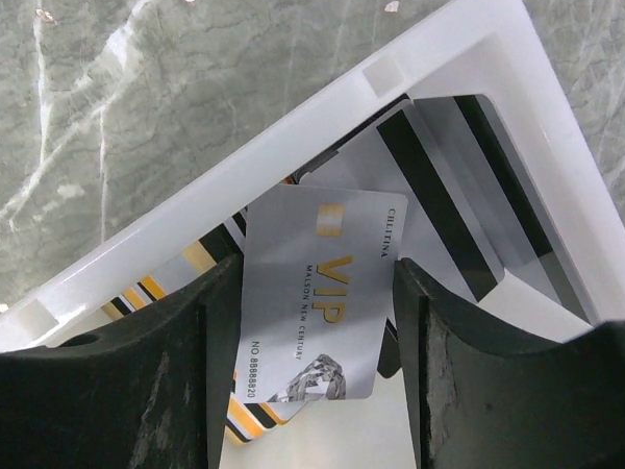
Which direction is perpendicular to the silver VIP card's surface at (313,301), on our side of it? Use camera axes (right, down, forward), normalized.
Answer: x=0.10, y=0.29, z=-0.95
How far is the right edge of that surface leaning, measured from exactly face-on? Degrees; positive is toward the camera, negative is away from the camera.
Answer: -6
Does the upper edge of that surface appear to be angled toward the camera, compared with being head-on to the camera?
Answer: Yes.
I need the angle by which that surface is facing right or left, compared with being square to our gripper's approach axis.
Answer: Right by 11°.
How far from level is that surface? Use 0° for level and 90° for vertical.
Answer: 3°.
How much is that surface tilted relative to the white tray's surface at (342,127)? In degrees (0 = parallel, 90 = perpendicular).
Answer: 1°.
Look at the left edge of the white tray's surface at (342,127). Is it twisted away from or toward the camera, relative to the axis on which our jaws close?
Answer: Toward.
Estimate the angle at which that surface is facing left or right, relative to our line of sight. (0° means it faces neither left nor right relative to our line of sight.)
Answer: Right by 10°.
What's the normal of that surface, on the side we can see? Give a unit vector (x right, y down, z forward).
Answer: x=0.11, y=0.29, z=-0.95
